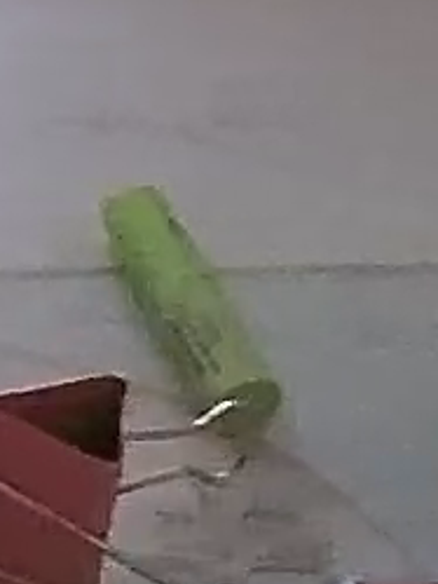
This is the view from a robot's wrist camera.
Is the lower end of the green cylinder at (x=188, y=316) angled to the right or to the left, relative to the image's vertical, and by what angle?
30 degrees right
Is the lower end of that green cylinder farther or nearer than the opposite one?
Nearer
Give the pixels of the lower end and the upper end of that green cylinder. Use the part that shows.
(x=259, y=440) and (x=115, y=192)
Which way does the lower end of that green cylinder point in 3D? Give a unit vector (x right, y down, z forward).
[0.36, 0.60, -0.71]
